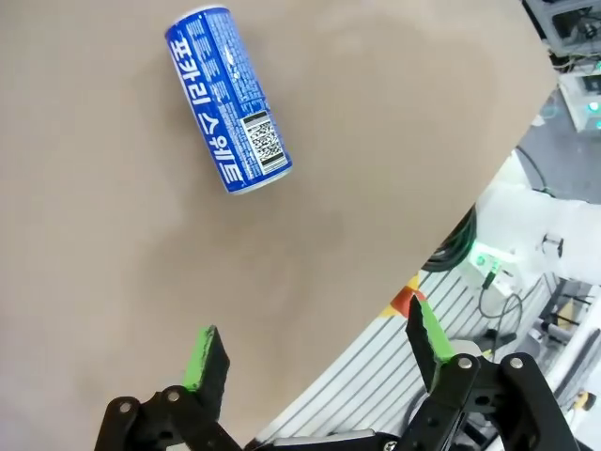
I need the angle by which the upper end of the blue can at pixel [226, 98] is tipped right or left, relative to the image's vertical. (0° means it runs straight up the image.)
21 degrees left
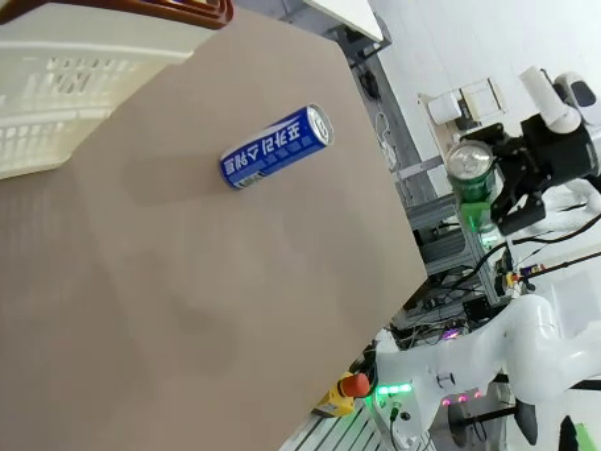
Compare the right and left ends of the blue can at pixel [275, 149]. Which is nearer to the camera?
Right
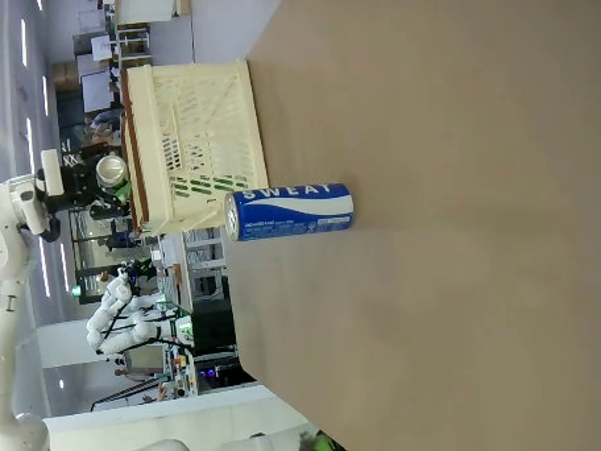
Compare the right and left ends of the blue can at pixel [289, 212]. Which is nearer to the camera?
Left
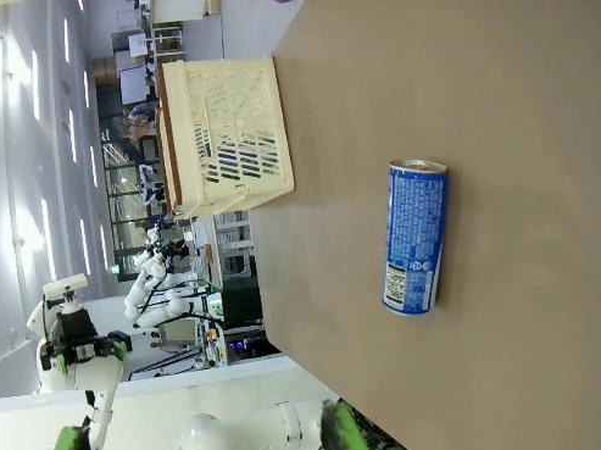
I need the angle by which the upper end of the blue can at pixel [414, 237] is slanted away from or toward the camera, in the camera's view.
18 degrees toward
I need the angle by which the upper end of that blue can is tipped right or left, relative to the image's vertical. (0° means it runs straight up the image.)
5 degrees right
